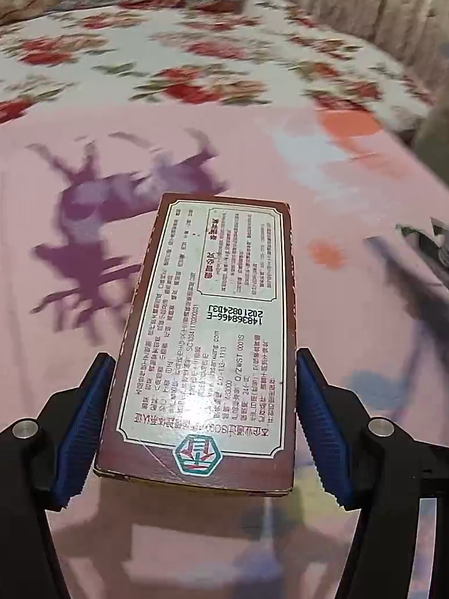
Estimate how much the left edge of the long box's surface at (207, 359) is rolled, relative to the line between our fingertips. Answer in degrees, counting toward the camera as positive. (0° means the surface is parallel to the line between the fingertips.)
2
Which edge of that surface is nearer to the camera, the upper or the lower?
Lower.
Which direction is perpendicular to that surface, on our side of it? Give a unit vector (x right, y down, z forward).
(0.09, -0.52, -0.85)
